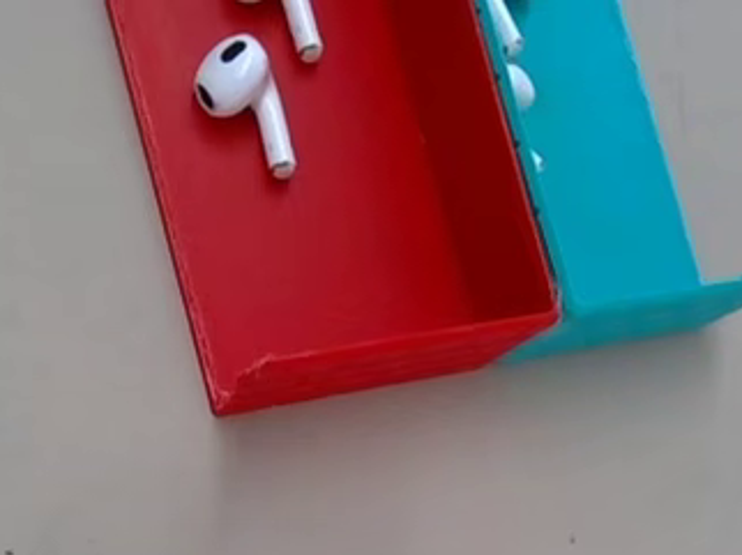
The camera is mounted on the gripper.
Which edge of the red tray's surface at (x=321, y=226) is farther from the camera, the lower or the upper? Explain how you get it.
Normal (right, down, forward): [0.34, -0.41, -0.84]
Result: Upper
